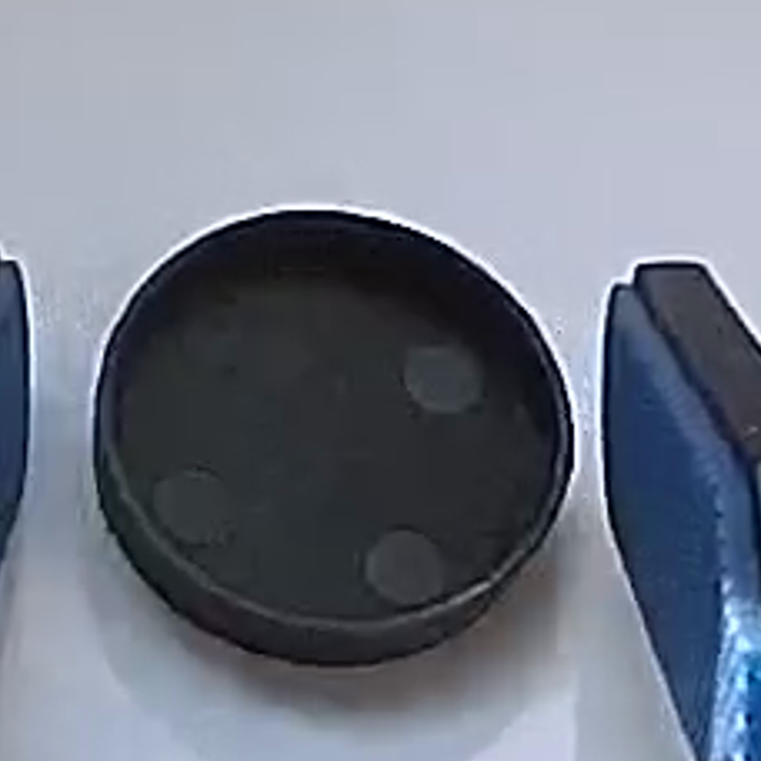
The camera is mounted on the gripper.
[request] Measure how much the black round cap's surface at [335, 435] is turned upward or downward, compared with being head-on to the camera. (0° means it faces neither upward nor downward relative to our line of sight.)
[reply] up by 21 deg
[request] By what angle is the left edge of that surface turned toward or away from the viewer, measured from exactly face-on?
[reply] toward by 12 deg
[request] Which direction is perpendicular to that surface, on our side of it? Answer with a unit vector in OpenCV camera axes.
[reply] (0.21, -0.37, -0.90)
